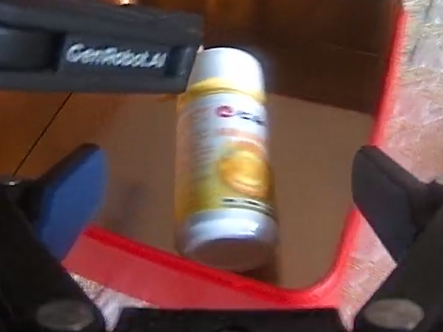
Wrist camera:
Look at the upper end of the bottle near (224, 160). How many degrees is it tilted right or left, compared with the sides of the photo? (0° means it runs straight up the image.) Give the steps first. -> Ends: upper (221, 48); lower (227, 272)
Result: Left by 1°.
